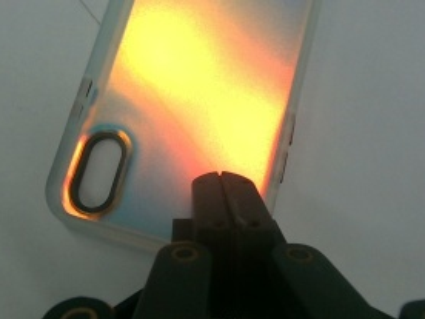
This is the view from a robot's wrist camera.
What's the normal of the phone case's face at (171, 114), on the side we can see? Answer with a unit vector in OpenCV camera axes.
[-0.04, -0.24, -0.97]

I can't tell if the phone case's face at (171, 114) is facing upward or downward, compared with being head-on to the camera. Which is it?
Up

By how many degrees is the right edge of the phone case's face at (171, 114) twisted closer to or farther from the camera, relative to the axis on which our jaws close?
7 degrees closer

